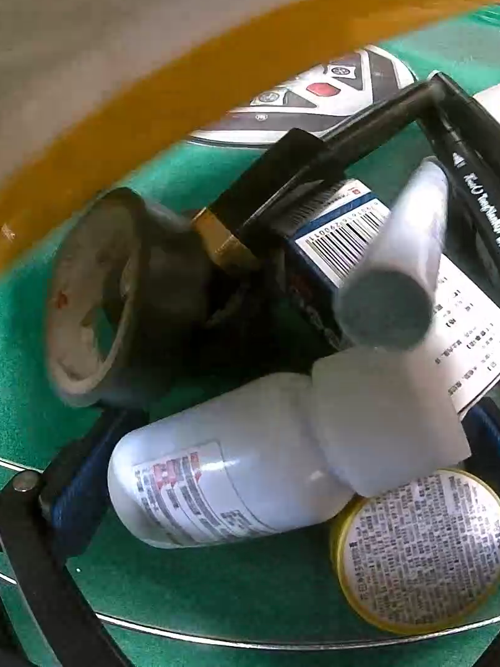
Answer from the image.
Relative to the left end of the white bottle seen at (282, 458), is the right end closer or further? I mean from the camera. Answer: Closer
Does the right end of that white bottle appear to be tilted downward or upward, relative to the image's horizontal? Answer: Upward
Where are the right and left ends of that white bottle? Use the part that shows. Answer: (446, 390) and (112, 504)
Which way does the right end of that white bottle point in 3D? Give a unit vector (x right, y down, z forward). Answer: [0.89, -0.39, -0.25]
